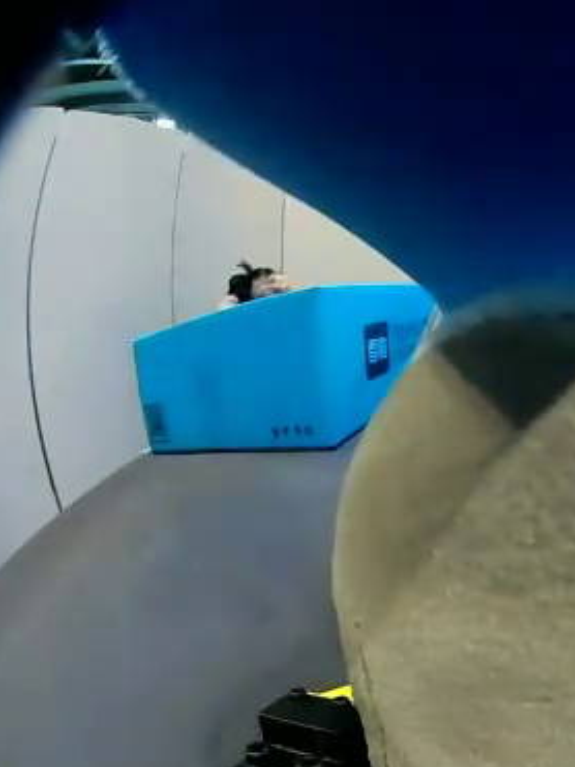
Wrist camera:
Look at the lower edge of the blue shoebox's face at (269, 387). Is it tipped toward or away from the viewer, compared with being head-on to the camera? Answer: Away.
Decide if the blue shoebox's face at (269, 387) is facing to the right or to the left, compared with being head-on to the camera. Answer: Left.
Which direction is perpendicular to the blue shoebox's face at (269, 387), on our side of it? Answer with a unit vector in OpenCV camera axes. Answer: x=-0.58, y=0.25, z=-0.78
